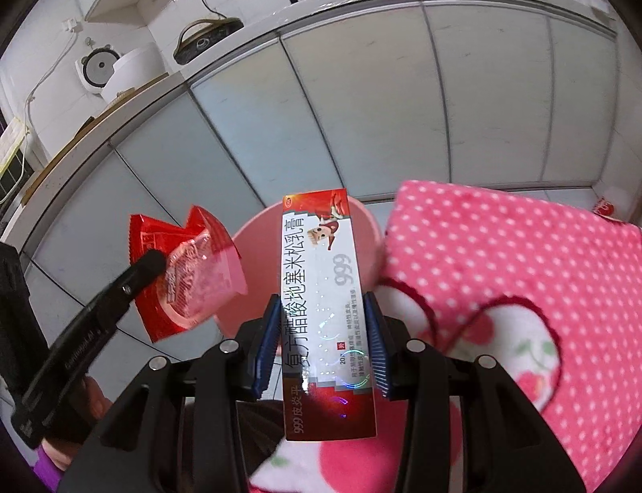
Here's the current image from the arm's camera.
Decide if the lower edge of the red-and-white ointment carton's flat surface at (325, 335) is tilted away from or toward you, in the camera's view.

toward

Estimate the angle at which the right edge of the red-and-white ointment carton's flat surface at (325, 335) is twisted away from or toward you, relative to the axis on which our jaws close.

5° toward

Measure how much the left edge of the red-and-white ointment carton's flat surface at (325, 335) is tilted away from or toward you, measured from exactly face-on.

4° away

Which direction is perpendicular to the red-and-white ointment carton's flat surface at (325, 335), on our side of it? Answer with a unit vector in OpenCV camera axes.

[-0.09, -0.49, -0.87]

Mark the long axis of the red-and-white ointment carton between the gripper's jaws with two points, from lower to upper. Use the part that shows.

(329, 440) and (317, 190)

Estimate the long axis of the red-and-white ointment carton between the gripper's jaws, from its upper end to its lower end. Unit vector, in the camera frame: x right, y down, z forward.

[0.04, 0.87, -0.50]

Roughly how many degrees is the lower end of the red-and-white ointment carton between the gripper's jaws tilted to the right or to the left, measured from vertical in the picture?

3° right

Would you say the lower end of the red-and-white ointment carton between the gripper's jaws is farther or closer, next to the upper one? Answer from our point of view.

closer

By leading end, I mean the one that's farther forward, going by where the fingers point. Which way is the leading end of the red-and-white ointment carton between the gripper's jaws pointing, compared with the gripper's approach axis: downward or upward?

up

